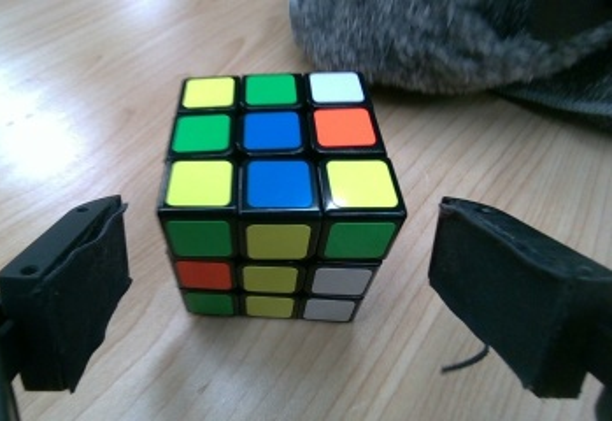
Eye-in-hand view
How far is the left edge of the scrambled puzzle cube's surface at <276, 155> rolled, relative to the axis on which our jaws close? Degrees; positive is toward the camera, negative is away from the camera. -3
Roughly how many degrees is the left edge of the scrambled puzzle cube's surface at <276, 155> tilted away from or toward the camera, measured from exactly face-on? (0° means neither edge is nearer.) toward the camera by 1 degree
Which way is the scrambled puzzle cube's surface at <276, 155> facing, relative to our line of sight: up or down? up
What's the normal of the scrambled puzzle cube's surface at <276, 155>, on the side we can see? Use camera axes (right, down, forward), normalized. x=0.08, y=-0.57, z=-0.82
